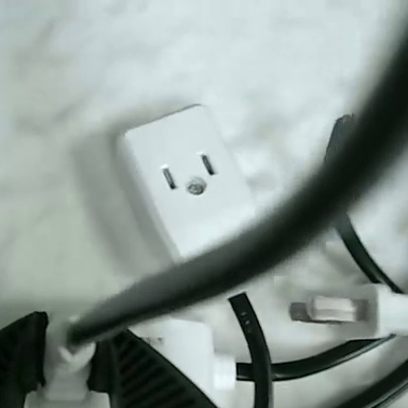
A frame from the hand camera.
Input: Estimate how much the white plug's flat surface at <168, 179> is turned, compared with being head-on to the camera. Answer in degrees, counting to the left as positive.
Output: -13
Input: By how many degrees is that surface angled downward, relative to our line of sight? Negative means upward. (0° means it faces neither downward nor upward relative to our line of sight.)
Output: -17
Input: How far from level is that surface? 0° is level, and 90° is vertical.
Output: 1 degree
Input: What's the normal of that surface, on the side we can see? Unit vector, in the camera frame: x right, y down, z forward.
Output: (0.29, -0.23, -0.93)
